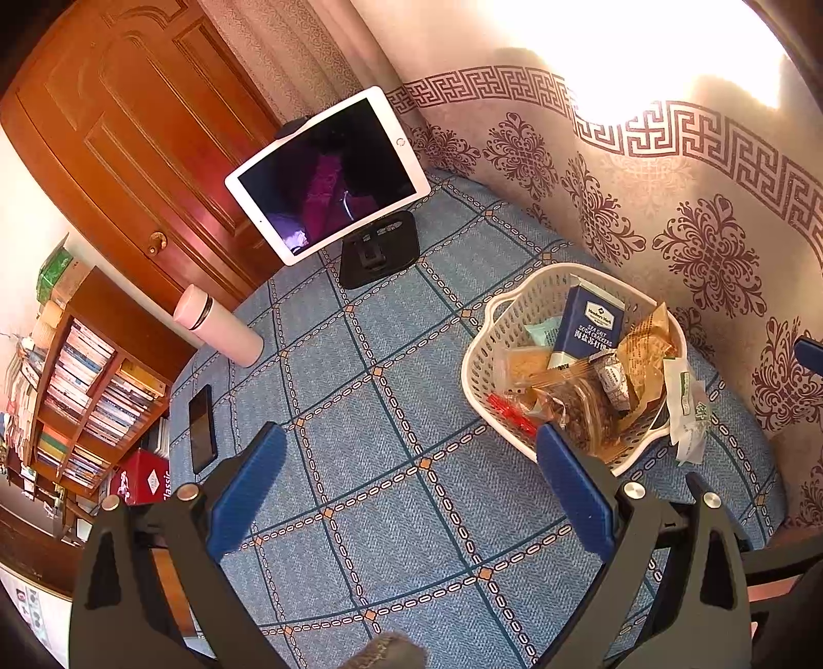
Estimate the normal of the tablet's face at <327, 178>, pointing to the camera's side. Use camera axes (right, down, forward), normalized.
[0.13, 0.67, -0.73]
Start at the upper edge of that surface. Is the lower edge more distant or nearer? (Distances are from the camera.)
More distant.
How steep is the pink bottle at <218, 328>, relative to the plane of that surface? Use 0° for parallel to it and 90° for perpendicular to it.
11 degrees.
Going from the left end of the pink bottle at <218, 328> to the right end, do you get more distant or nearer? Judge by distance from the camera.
More distant.
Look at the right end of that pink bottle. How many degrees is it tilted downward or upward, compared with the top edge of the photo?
Down by 37 degrees.
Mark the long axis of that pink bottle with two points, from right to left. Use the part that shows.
<259, 358> and <179, 297>
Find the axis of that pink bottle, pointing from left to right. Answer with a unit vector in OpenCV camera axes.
[0.35, 0.51, 0.78]
